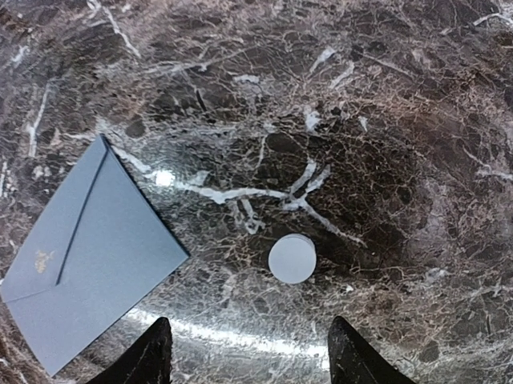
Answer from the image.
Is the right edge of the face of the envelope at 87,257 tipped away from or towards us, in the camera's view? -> Towards
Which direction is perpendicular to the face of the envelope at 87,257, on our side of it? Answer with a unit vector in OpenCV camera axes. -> [-0.15, -0.05, -0.99]
